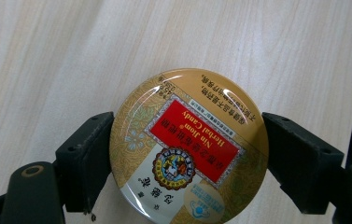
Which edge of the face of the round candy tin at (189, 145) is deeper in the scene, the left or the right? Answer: Right.
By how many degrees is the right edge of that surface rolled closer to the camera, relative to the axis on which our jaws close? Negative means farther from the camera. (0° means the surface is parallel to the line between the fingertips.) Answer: -3
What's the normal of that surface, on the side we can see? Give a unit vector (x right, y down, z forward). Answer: [0.09, -0.08, -0.99]
